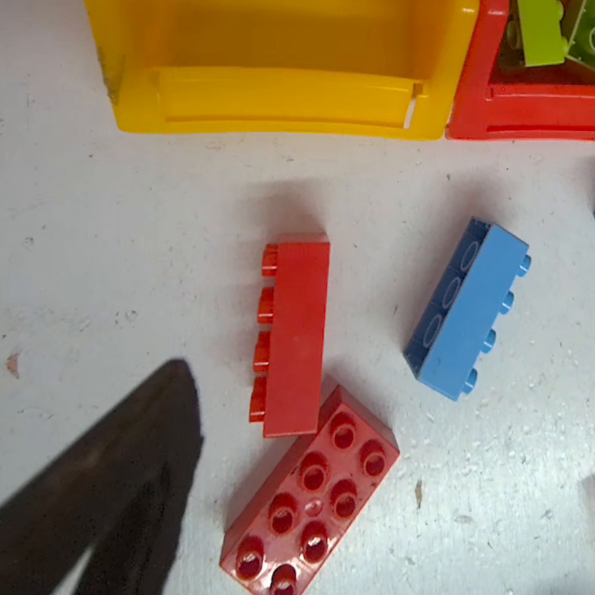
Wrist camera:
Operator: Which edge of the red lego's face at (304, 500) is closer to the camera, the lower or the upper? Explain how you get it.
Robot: Normal (right, down, forward): [-0.02, 0.20, -0.98]
Result: upper
